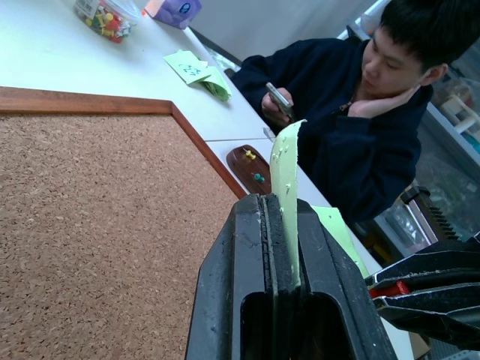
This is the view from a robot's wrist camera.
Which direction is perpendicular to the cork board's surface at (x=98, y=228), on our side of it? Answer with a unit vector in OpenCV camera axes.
(0.70, -0.61, -0.38)

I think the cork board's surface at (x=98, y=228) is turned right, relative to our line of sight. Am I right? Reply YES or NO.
YES

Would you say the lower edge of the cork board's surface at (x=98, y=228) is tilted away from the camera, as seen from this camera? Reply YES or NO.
NO

